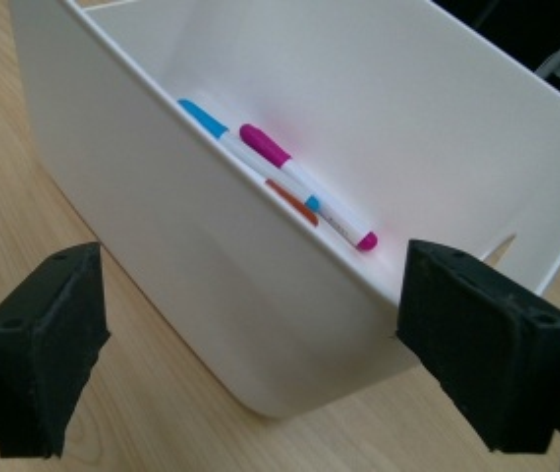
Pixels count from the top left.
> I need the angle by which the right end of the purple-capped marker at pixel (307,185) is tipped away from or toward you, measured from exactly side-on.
7 degrees toward.
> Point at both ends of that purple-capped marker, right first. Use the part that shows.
(373,247) and (244,125)
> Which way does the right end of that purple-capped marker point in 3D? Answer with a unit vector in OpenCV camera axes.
x=0.70, y=0.71, z=-0.08
